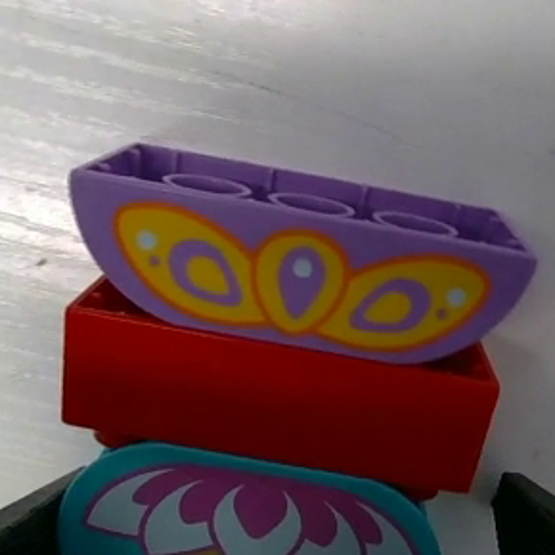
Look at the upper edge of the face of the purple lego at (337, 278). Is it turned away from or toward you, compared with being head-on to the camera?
Toward
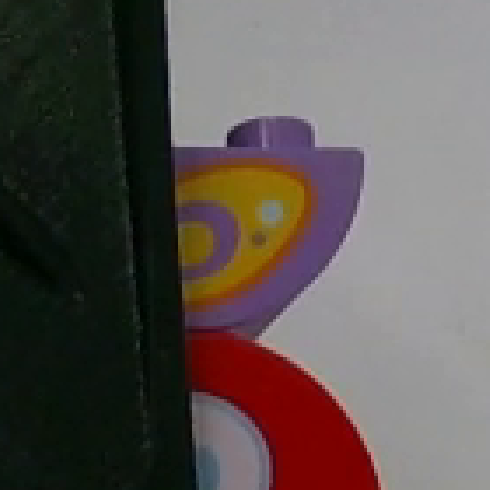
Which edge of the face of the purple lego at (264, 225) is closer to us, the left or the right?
Left
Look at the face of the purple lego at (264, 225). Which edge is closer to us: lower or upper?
Lower
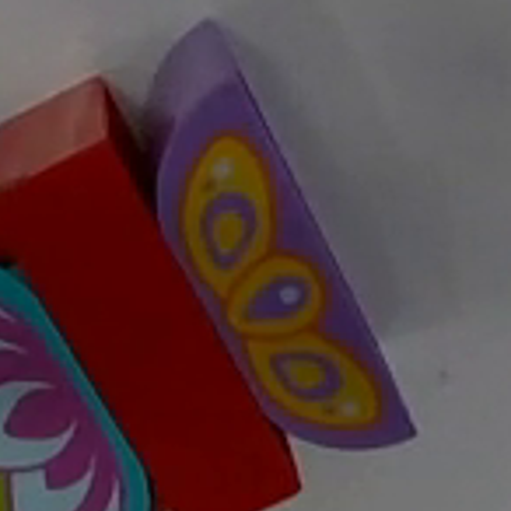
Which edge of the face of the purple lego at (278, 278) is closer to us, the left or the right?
Left
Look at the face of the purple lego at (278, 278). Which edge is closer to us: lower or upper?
Upper
